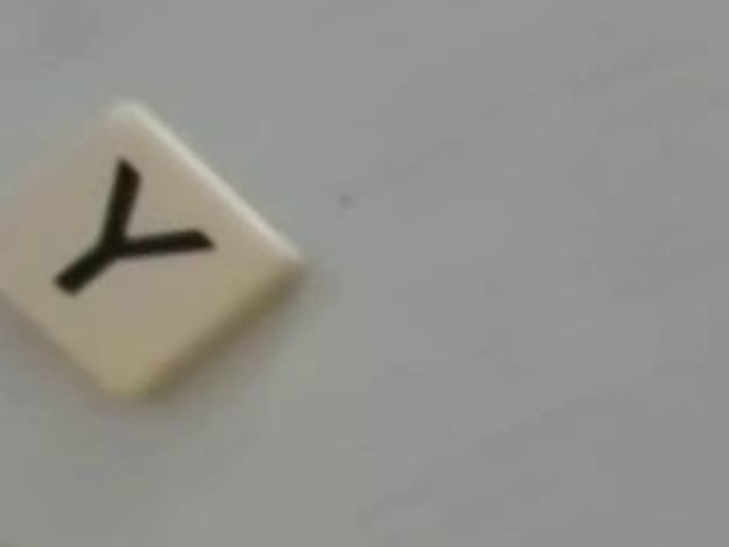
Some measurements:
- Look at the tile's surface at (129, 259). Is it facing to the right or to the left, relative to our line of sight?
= left
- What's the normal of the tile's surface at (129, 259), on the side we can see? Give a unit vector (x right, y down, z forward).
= [-0.35, -0.12, -0.93]
